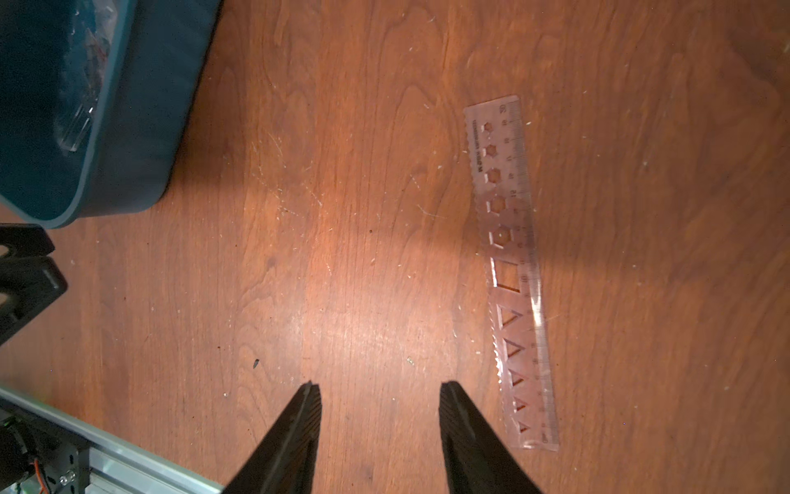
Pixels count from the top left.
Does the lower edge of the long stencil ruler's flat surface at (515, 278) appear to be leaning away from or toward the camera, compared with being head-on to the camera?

away

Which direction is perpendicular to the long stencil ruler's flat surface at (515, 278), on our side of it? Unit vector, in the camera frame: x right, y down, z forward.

x=-0.20, y=0.11, z=-0.97

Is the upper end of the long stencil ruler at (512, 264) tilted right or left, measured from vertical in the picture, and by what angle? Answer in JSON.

{"direction": "left", "degrees": 6}

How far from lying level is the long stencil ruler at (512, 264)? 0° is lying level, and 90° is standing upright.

0°

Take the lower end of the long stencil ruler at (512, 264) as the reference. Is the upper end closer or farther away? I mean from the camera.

closer

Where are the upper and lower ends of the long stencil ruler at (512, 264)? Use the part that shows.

(494, 98) and (531, 449)

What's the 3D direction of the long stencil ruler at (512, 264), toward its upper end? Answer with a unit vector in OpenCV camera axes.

x=-0.14, y=-0.99, z=-0.08

